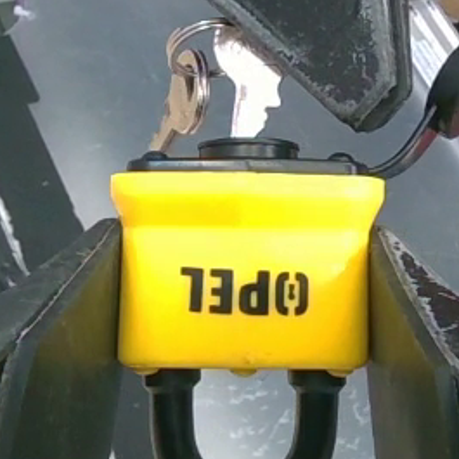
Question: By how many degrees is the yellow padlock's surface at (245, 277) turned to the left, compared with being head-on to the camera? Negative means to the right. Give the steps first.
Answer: Normal (right, down, forward): (-0.05, -0.02, -1.00)
Result: 2

